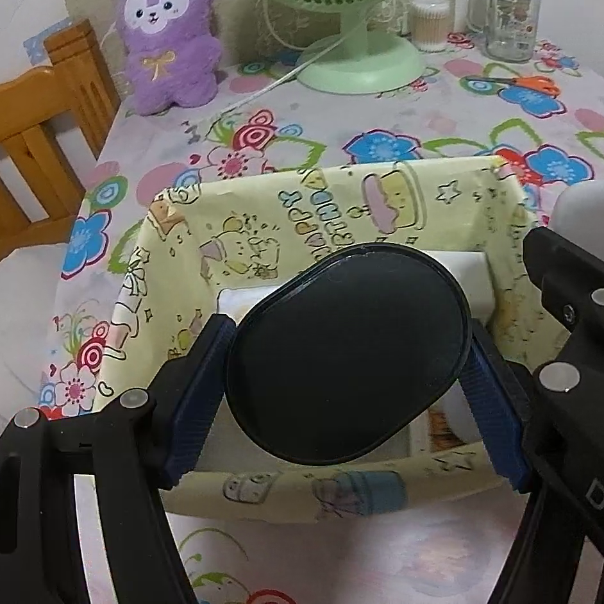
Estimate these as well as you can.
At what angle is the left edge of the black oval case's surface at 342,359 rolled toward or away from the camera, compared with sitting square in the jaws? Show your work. Normal (right, down, forward): (-0.19, -0.41, -0.89)
Line between the fingertips: (1.00, 0.01, -0.09)
Result: away by 7 deg
